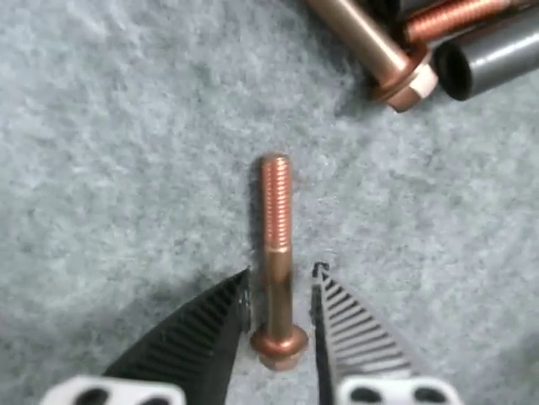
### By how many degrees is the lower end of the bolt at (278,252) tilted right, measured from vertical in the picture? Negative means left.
1

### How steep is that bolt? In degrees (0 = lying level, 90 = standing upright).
9°

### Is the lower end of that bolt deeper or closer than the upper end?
deeper

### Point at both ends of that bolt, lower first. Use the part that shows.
(280,358) and (276,154)

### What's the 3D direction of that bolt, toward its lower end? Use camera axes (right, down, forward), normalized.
x=0.02, y=0.96, z=0.27

